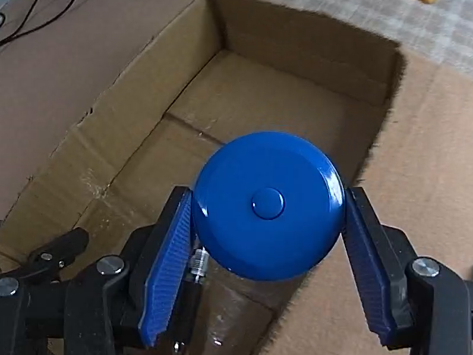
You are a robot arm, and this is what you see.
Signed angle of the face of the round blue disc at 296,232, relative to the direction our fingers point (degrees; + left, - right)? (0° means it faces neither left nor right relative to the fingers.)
3
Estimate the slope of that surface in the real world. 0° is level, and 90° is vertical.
15 deg.
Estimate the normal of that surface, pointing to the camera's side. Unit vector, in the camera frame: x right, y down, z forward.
x=-0.11, y=-0.18, z=-0.98
